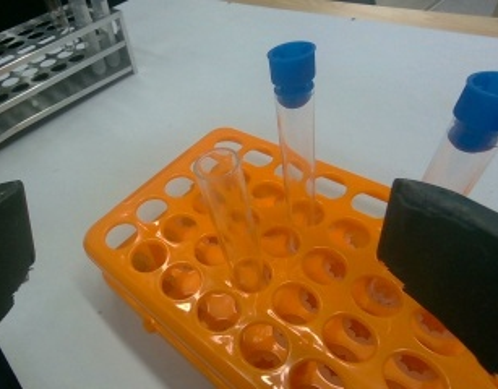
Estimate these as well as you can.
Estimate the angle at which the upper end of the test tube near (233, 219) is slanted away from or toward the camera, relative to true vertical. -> 0 degrees.
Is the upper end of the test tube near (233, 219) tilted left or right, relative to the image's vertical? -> Left.
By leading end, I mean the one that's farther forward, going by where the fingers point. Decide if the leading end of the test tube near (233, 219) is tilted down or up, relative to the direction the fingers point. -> Down.
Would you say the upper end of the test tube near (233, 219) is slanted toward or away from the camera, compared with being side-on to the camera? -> Toward.
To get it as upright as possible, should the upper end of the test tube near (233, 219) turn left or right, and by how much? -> Turn it right by 7 degrees.
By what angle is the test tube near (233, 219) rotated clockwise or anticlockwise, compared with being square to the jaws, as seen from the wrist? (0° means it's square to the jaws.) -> Anticlockwise by 20 degrees.
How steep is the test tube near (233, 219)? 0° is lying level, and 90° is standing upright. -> 83 degrees.
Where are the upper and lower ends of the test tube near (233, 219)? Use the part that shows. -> (212, 149) and (255, 291)
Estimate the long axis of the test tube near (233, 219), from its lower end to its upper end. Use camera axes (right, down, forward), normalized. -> (-0.16, -0.68, -0.71)
